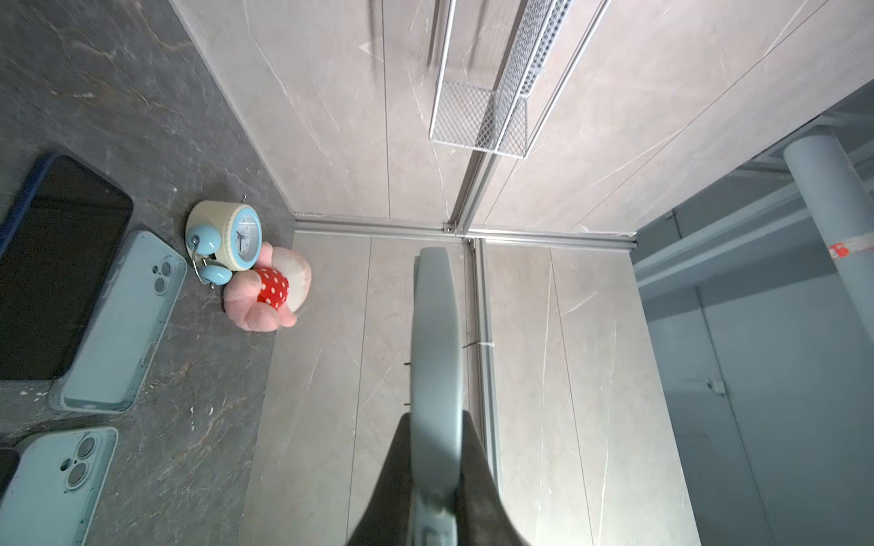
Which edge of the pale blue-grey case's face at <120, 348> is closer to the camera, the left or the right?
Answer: Left.
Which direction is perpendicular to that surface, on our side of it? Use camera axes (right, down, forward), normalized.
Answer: (0.99, 0.06, 0.10)
